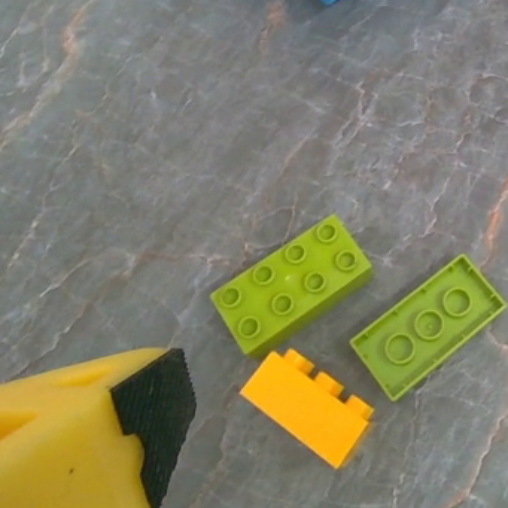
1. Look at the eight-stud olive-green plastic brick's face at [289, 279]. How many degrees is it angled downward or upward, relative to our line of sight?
14 degrees upward
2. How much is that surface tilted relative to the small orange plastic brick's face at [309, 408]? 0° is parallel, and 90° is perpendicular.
2 degrees
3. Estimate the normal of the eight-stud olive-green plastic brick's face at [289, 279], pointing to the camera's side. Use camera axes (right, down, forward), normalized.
[-0.26, -0.28, -0.93]
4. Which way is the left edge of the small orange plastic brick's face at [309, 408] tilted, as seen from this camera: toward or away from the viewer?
away from the viewer
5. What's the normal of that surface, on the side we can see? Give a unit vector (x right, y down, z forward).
[-0.29, -0.26, -0.92]
